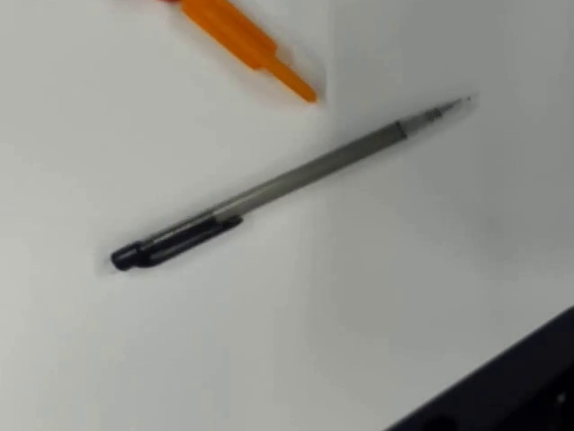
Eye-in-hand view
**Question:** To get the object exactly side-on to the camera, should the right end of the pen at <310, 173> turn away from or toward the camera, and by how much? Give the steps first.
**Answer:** Ends: right <470, 96>; left <114, 268>
Axis, left to right (right, down, forward): [0.85, -0.45, -0.25]
Result: turn it away from the camera by 12°

